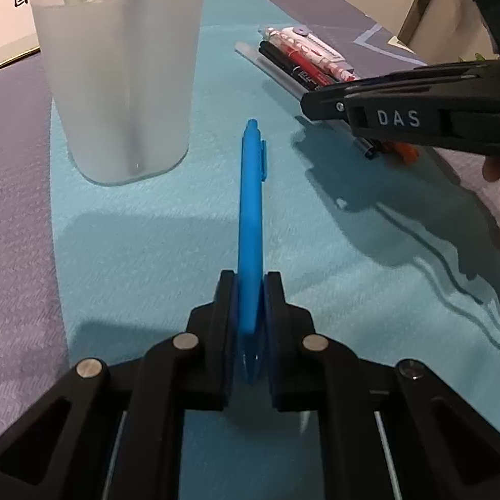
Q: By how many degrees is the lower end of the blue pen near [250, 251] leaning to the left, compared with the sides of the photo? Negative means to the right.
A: 1
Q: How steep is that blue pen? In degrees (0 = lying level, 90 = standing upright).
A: 2°
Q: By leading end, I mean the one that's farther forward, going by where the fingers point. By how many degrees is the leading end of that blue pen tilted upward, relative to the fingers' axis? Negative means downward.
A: 41
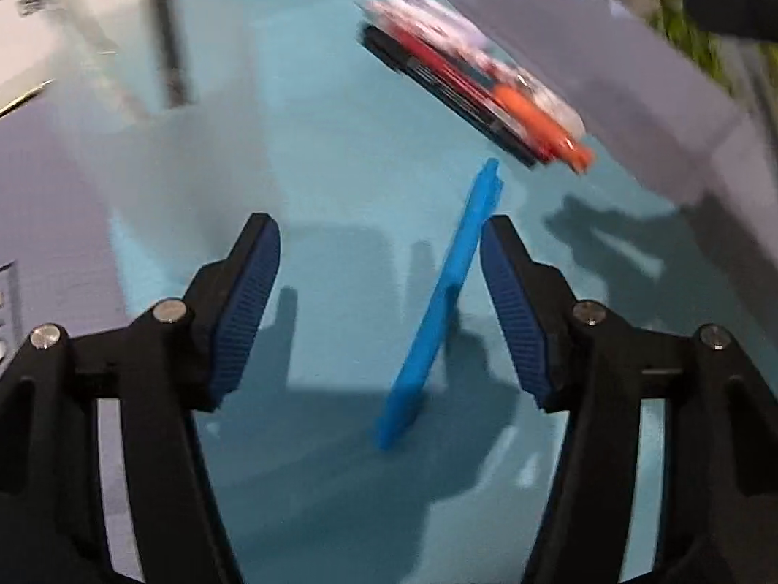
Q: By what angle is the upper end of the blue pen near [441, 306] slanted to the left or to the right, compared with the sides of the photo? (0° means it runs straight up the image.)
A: to the right by 21°
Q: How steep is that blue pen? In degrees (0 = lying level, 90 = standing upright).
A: 1°
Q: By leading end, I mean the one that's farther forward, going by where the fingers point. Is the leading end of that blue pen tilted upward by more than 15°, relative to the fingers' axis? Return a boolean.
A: true
